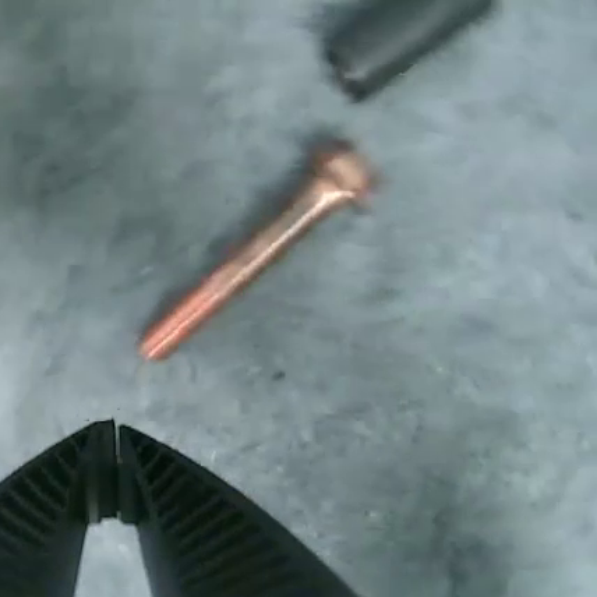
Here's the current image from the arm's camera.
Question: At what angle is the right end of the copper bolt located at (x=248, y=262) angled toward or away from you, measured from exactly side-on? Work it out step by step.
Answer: Ends: right (x=362, y=157); left (x=143, y=357)
Axis, left to right (right, down, forward): [0.75, -0.65, -0.15]
Result: toward by 10 degrees

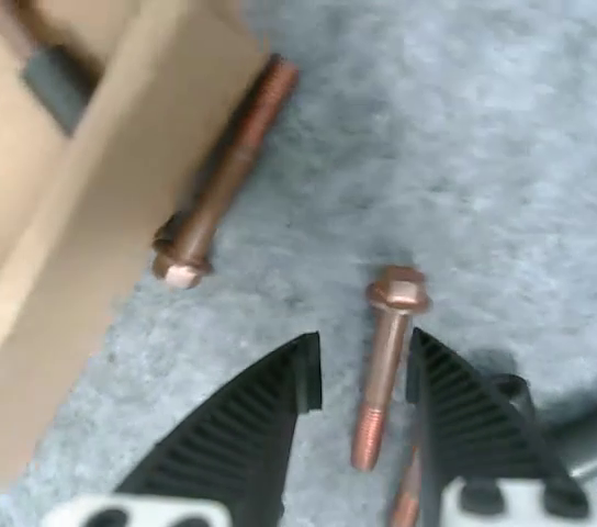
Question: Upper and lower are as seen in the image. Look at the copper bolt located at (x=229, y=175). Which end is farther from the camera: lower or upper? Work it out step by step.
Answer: Ends: lower (x=168, y=284); upper (x=290, y=62)
Axis, upper to lower (right, down, forward): [-0.50, 0.84, 0.22]
Result: lower

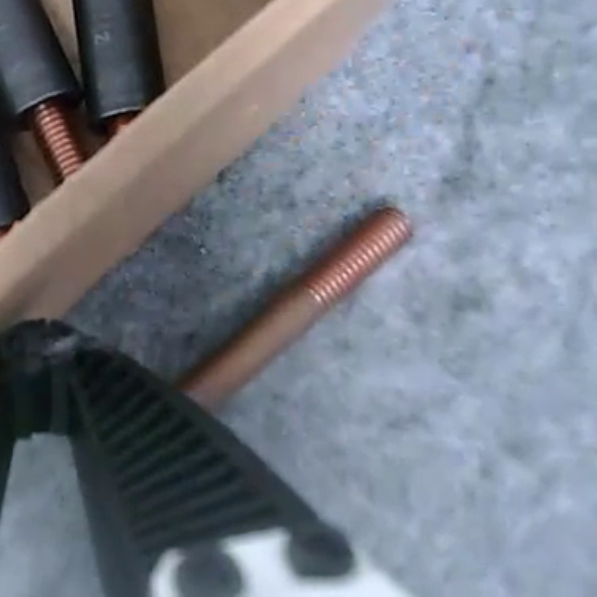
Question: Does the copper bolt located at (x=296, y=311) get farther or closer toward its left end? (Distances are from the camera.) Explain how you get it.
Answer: Ends: left (x=195, y=404); right (x=403, y=214)
Axis, right to left (right, down, forward): [-0.70, 0.67, -0.24]
Result: closer

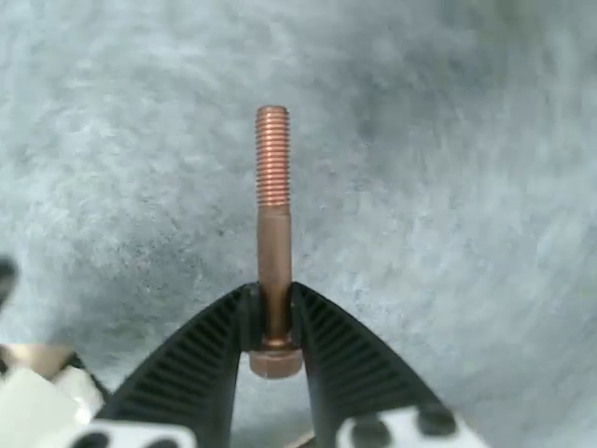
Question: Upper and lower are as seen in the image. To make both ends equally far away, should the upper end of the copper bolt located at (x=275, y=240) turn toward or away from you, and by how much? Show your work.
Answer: Ends: upper (x=271, y=105); lower (x=279, y=377)
Axis, lower to upper (right, down, forward): [-0.03, -1.00, -0.05]
Result: turn it away from me by 6 degrees

